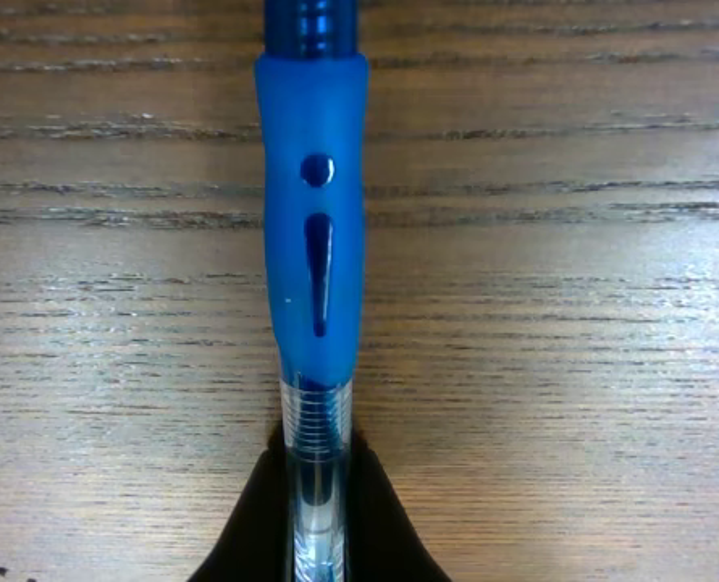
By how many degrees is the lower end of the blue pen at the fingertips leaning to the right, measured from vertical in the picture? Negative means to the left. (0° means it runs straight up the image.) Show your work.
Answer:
Ends: lower column 320, row 581; upper column 310, row 0
Result: 1
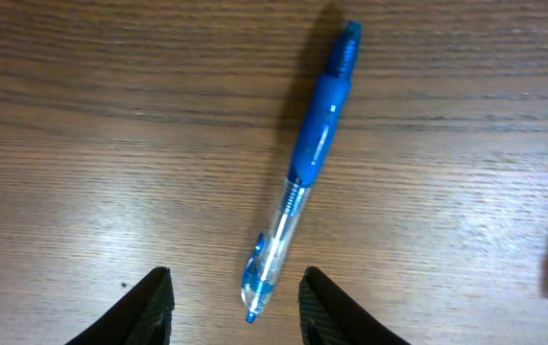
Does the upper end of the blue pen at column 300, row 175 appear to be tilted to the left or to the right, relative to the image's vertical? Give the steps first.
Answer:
Ends: upper column 358, row 22; lower column 244, row 320
Result: Right.
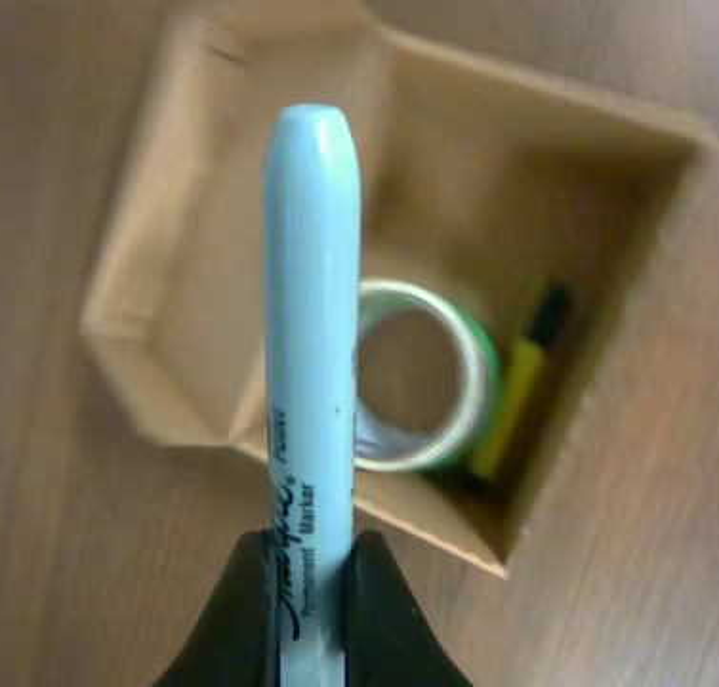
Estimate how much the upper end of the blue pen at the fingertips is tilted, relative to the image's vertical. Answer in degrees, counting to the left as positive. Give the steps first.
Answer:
Ends: upper column 321, row 105; lower column 306, row 686
Result: -1
